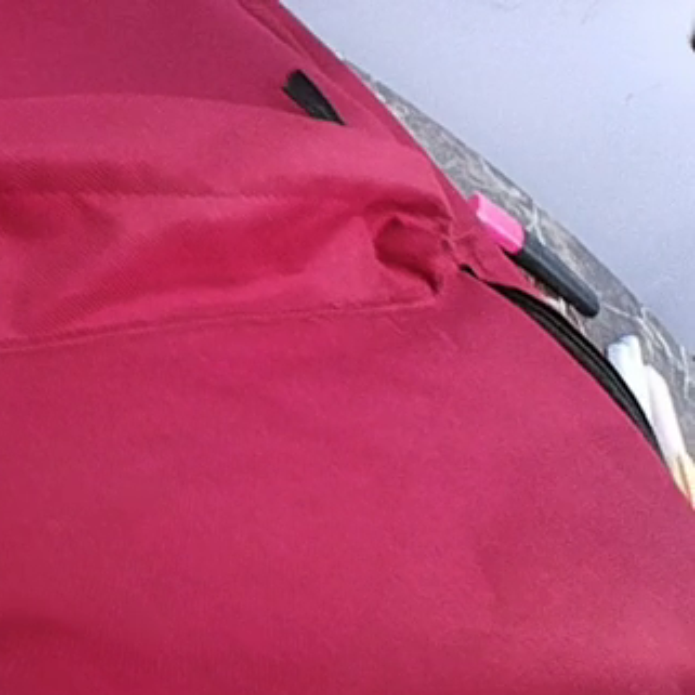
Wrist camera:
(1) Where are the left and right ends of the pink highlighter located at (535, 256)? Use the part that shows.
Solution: (469, 201) and (597, 314)
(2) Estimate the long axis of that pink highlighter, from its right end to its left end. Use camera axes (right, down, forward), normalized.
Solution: x=-0.79, y=-0.49, z=-0.38
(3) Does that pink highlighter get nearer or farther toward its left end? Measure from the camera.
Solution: Nearer.
